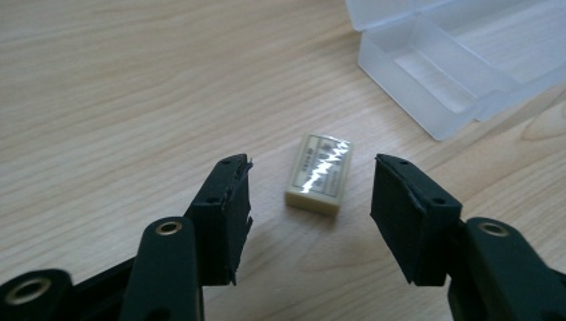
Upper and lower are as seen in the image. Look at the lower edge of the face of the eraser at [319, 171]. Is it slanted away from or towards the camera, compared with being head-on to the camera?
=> Towards
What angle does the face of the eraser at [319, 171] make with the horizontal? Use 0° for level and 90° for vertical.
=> 1 deg
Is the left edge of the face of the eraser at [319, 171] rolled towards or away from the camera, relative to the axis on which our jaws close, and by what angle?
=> 0 deg
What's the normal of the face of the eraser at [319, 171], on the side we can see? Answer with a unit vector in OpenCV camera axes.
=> x=0.00, y=-0.56, z=-0.83
